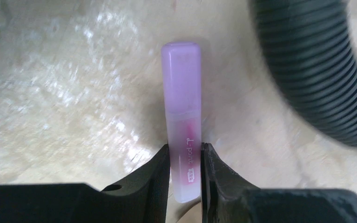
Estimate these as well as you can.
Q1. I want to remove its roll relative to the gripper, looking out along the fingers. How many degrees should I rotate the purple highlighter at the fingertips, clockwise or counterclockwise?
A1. 0°

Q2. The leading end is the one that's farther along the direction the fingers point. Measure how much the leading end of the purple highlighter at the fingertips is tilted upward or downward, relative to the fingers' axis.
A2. Up by 63°

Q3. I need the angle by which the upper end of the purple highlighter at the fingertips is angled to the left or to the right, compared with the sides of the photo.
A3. Left by 1°

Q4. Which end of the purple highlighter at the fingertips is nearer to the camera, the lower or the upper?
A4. Upper

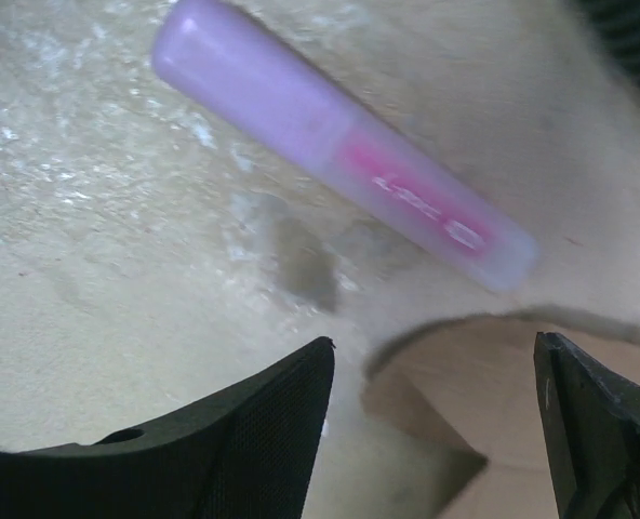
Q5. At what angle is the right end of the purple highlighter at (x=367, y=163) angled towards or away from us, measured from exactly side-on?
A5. Away by 12°

